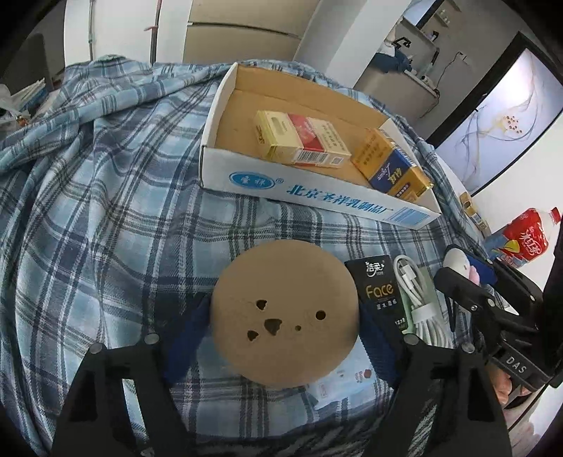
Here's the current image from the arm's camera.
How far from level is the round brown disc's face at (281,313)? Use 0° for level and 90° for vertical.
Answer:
22°
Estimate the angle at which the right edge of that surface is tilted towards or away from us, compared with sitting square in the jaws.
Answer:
3° towards
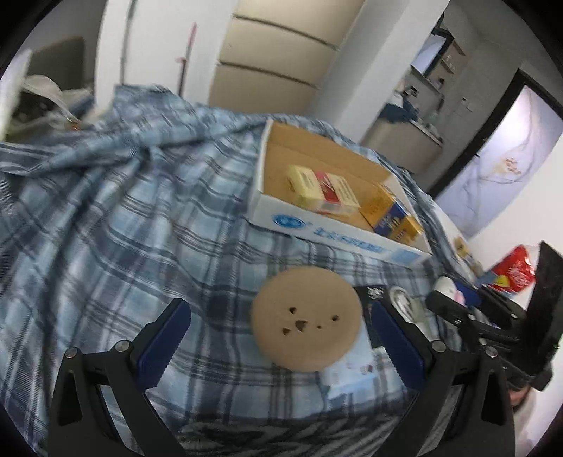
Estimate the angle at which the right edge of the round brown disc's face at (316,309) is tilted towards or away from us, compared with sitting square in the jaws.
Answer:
1° towards
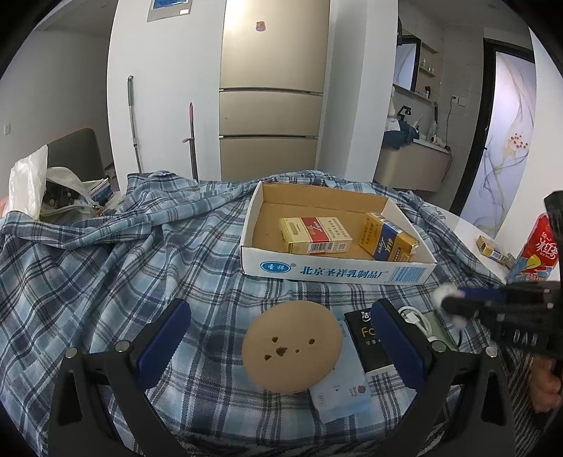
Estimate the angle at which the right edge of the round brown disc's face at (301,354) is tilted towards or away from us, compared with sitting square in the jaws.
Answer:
17° towards
